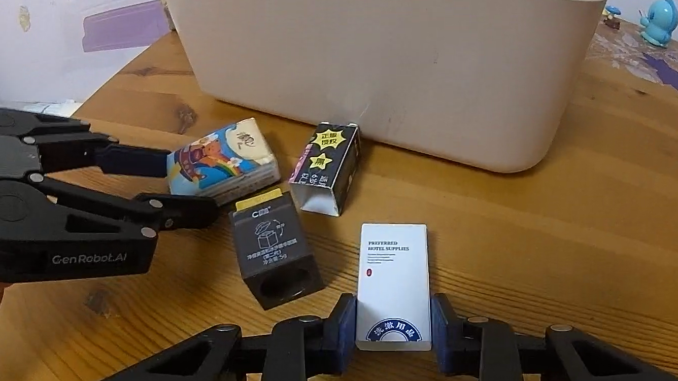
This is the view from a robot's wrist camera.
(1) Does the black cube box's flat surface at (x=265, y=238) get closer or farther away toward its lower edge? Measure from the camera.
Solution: closer
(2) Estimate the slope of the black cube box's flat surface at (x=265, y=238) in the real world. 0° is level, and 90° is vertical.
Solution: 1°
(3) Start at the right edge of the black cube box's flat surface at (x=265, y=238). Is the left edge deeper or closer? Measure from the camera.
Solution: deeper
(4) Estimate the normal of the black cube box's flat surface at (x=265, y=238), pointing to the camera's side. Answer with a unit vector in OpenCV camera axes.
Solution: [-0.12, -0.66, -0.74]
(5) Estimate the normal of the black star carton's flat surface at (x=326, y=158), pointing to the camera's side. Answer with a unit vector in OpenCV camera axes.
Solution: [-0.12, -0.67, -0.73]
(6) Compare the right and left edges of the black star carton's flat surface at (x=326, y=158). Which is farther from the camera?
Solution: left
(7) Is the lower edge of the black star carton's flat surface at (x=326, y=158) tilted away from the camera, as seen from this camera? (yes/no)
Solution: no
